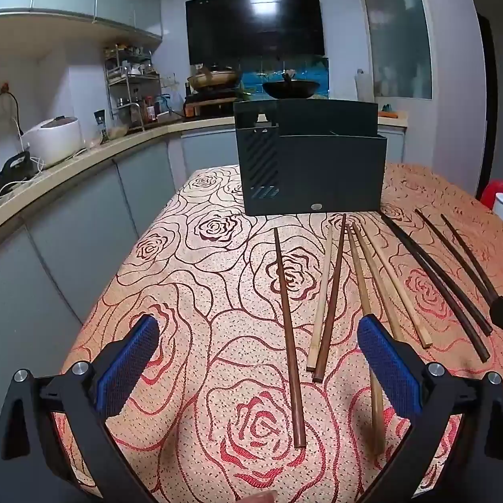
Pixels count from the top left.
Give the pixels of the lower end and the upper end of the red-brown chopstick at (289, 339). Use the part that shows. (300, 448) and (275, 228)
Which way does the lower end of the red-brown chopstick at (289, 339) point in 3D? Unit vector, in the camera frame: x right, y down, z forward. x=-0.01, y=0.55, z=-0.83
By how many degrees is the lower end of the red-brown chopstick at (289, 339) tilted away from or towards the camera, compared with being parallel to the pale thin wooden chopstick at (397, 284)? 0°.
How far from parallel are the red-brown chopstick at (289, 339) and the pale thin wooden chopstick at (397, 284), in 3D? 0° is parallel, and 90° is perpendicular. 3°.
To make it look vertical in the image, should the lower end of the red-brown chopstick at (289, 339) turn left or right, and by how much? Turn it left by 7°.
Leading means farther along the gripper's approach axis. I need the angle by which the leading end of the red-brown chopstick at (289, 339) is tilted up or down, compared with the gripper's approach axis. Up by 18°.
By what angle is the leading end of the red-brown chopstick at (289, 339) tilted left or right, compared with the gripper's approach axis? 0°.
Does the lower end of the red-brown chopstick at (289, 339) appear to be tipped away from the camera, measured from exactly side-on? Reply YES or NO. NO
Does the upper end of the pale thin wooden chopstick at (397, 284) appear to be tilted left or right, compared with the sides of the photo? Left.
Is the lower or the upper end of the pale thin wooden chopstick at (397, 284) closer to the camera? The lower end.
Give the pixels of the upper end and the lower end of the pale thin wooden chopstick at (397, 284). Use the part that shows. (361, 224) and (428, 347)
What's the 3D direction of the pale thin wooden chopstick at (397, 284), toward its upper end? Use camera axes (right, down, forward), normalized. x=0.07, y=-0.55, z=0.83
